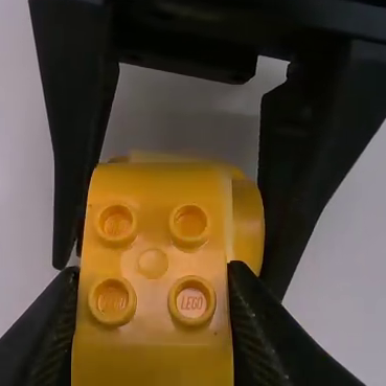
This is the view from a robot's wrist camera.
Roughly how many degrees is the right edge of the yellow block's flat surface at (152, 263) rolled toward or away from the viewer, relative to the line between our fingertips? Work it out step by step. Normal (right, down, forward): x=0.05, y=-0.39, z=-0.92
Line between the fingertips: x=1.00, y=-0.01, z=0.09
Result: 1 deg toward
